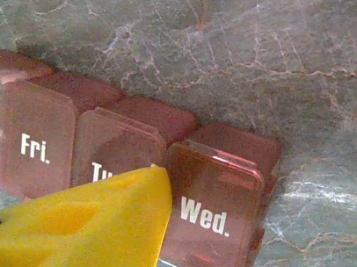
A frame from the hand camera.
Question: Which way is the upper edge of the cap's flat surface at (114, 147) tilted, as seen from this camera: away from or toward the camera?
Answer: toward the camera

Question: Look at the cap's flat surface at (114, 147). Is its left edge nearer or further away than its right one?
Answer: further away

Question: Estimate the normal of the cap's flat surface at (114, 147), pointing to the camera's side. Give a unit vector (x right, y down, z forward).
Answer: (-0.49, 0.35, -0.79)

